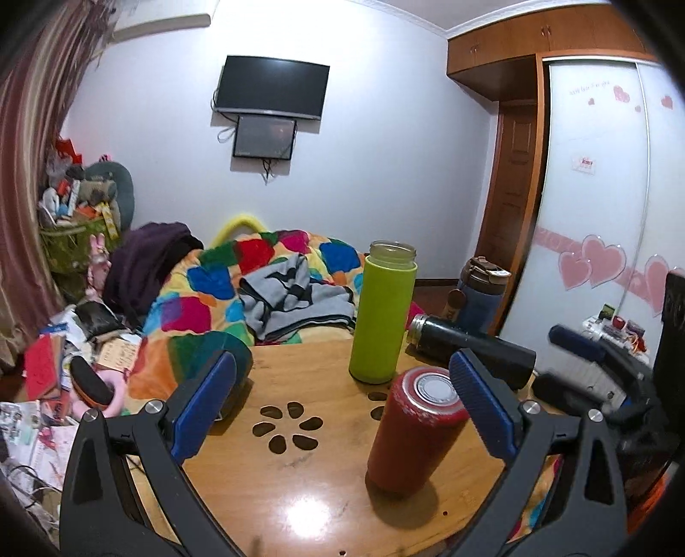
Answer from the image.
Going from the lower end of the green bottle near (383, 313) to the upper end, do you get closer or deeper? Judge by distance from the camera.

Closer

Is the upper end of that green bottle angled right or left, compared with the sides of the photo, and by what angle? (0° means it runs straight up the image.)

12 degrees right

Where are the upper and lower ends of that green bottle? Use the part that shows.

(397, 241) and (367, 384)

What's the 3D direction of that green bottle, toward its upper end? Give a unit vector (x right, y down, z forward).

x=0.13, y=-0.94, z=-0.32

